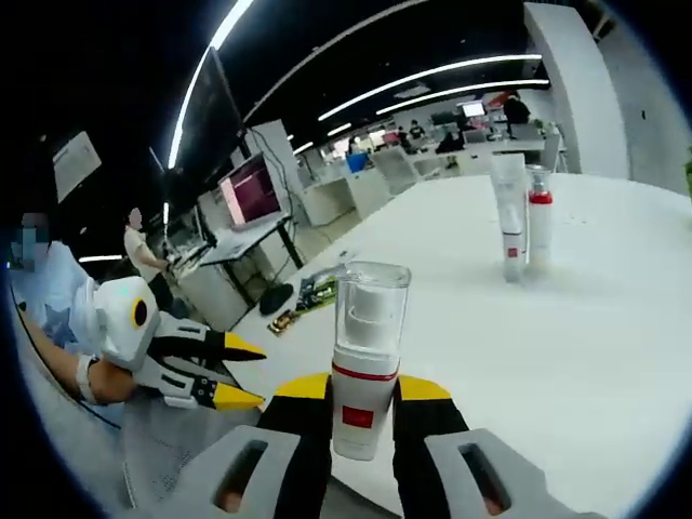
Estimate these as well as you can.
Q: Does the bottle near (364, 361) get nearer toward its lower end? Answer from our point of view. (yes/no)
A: No
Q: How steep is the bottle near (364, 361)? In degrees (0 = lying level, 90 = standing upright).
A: 62°
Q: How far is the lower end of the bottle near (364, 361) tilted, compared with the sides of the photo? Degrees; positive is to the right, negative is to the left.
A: -7
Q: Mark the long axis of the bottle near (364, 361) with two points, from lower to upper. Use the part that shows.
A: (351, 458) and (375, 262)
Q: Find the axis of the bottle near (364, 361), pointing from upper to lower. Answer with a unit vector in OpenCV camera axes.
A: [-0.08, 0.98, 0.19]
